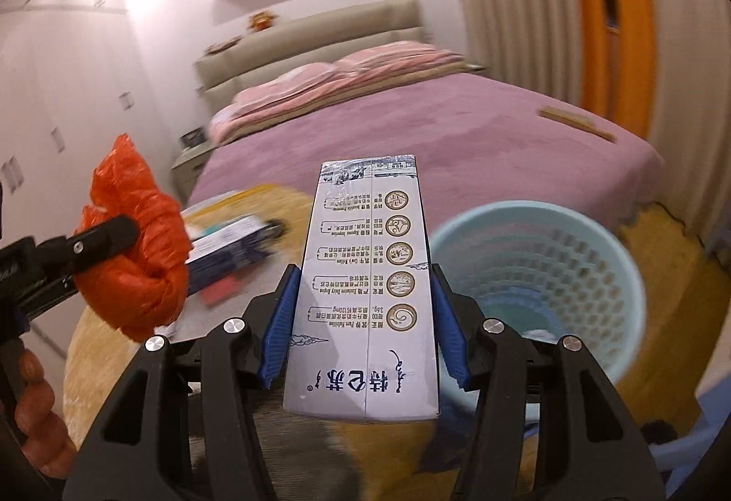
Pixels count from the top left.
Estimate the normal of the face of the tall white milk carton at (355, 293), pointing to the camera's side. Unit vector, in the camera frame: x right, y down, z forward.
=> [-0.09, -0.51, -0.85]
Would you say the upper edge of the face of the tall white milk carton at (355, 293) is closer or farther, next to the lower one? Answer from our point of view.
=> farther
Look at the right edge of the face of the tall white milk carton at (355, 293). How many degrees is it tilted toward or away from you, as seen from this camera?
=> 8 degrees toward me
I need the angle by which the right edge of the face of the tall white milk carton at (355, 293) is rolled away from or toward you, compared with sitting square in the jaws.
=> 5 degrees toward me
